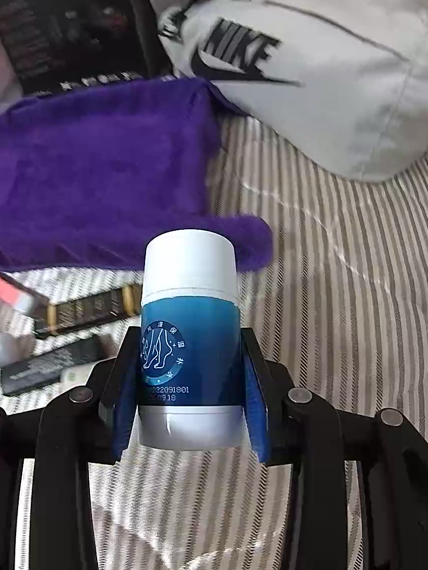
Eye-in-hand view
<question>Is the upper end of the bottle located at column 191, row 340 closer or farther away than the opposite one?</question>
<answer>Farther away</answer>
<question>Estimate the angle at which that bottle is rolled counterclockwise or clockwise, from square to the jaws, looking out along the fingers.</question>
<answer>Counterclockwise by 1°</answer>
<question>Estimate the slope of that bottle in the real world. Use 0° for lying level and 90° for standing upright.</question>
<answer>8°</answer>
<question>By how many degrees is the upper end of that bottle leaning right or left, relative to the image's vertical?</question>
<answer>0°</answer>
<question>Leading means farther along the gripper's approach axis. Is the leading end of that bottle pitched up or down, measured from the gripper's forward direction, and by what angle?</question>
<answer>Up by 50°</answer>
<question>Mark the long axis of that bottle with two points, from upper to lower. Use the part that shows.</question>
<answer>column 190, row 229 and column 191, row 450</answer>
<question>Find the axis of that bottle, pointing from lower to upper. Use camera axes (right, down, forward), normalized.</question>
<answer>(-0.04, -0.94, 0.35)</answer>
